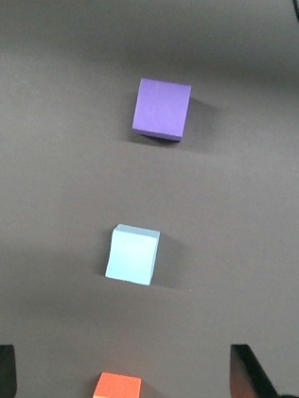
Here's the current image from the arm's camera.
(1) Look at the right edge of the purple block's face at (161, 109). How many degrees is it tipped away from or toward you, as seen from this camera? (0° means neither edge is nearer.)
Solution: Toward by 1 degree.
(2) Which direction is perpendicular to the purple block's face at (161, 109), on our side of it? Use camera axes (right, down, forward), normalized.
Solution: (-0.06, 0.08, -0.99)
